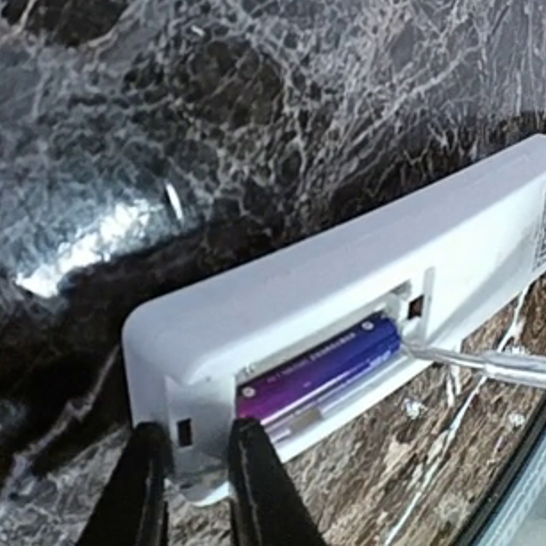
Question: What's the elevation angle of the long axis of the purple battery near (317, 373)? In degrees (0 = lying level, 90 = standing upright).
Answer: 6°

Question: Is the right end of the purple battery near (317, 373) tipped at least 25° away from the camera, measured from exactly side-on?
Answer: Yes

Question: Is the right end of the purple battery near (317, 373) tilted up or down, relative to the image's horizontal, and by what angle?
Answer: 27° up

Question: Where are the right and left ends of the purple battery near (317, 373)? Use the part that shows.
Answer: (397, 329) and (236, 413)

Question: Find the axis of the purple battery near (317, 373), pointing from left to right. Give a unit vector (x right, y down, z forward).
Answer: (0.78, -0.29, 0.55)

